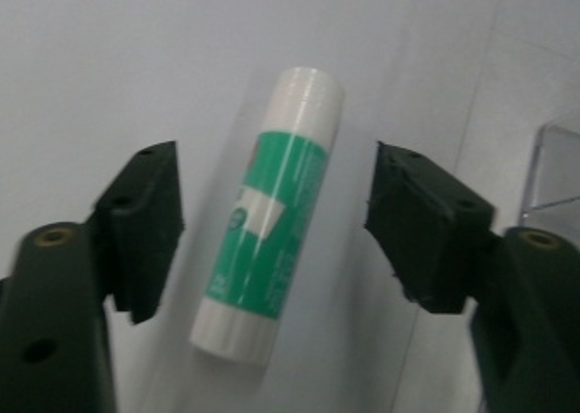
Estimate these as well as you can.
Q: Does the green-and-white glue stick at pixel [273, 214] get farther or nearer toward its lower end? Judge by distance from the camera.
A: nearer
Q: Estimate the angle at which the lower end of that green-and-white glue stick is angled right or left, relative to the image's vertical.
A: 18° left
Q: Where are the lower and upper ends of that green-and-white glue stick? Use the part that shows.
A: [227, 358] and [320, 71]
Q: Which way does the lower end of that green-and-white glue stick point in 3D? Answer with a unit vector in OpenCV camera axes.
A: (-0.29, 0.93, -0.22)
